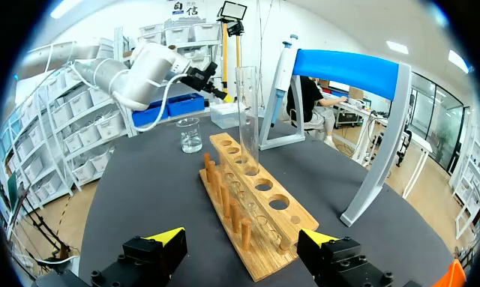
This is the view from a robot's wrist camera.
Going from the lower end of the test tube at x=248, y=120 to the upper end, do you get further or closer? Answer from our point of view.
Closer
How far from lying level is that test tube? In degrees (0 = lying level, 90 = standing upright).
87°
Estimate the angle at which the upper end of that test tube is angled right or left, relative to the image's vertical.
Left by 4°
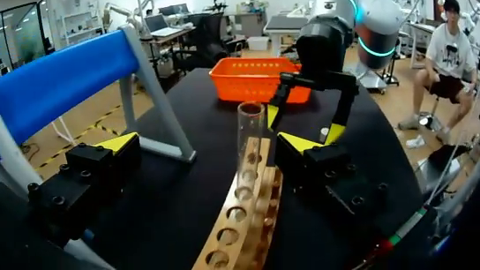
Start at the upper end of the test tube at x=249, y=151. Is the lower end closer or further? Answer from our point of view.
Further
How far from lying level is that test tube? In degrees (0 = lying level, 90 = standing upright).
87°
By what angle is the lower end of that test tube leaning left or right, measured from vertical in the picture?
Left by 4°
